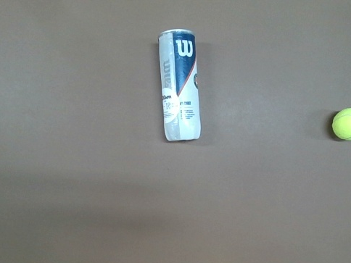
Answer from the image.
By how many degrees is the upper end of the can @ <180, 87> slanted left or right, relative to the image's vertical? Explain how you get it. Ends: upper <176, 29>; lower <183, 139>
Result: 4° left
